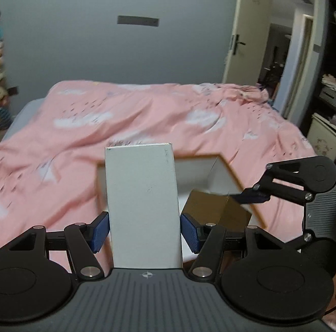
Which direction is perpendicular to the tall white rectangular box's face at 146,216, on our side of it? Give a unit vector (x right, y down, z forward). x=0.08, y=-0.18, z=-0.98
